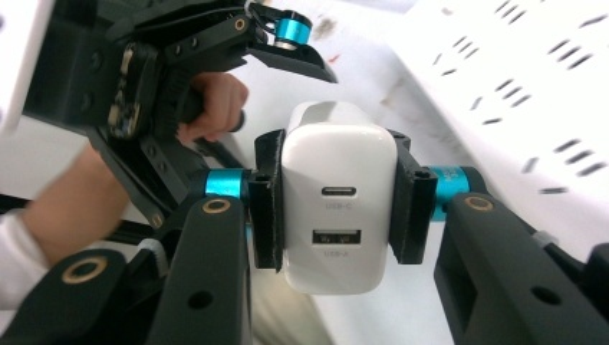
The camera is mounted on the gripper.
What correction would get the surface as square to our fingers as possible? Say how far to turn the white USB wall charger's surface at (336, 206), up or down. 0°
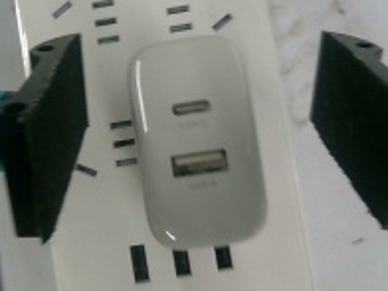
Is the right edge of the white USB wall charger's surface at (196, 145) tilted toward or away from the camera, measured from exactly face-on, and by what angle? 0°
